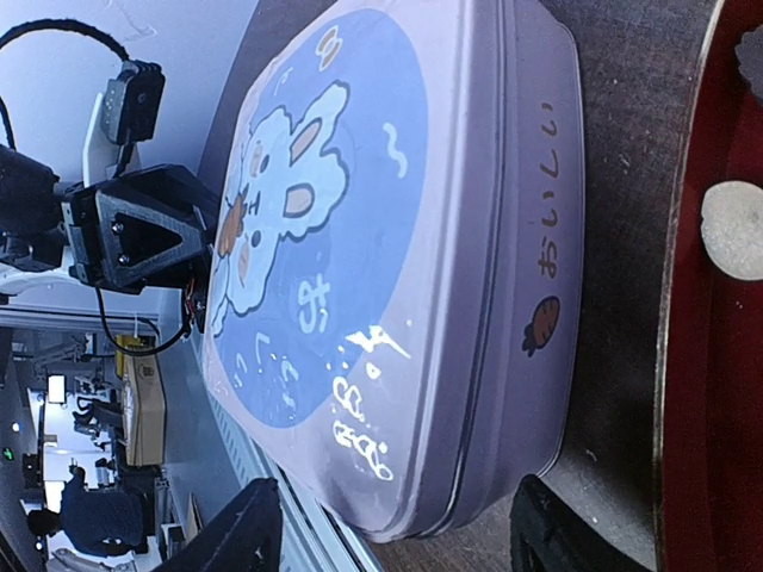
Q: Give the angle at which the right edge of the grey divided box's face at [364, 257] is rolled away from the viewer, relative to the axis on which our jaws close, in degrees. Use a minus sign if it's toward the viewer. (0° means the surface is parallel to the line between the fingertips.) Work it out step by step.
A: Normal (right, down, forward): [-0.75, -0.11, -0.65]
Line between the fingertips: [1.00, -0.02, -0.03]
Result: -47
